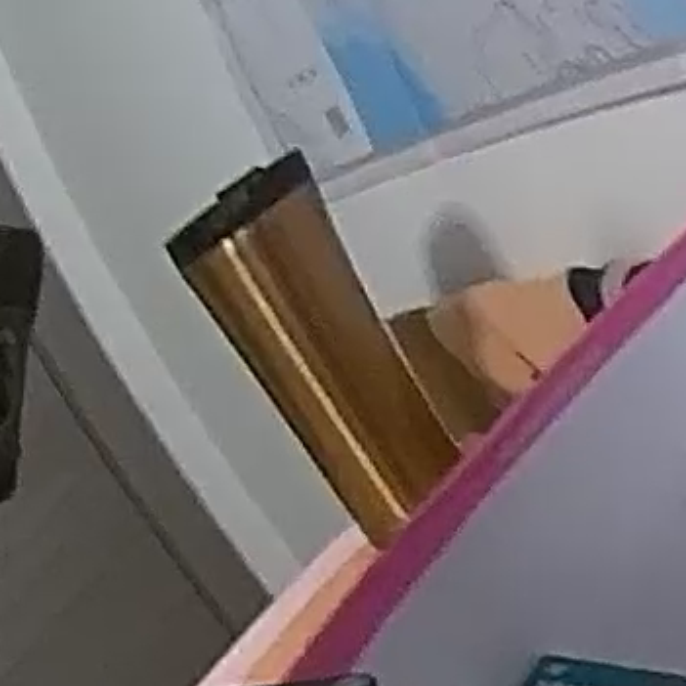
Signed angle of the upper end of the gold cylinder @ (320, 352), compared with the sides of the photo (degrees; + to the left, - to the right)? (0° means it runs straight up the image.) 30
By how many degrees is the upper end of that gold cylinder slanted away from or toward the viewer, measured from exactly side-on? 15 degrees toward the viewer
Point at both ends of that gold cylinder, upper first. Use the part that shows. (229, 186) and (421, 513)
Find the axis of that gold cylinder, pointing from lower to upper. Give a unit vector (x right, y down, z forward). [-0.52, -0.81, -0.25]
